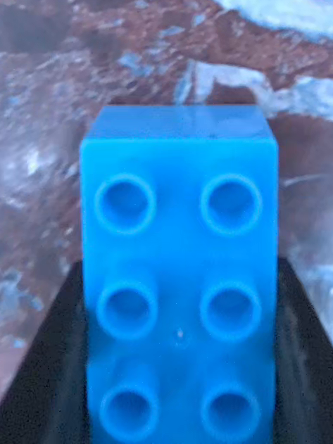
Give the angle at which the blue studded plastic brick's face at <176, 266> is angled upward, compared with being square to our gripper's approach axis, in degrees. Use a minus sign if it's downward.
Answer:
23
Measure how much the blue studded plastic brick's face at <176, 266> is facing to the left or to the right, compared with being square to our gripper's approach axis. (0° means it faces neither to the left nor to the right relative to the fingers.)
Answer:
1° left
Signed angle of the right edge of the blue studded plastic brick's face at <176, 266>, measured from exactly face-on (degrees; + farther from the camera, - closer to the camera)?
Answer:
-1
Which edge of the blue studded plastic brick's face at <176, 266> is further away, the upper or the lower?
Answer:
lower
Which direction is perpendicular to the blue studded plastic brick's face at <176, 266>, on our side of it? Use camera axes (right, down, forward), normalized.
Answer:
(-0.04, 0.42, -0.91)
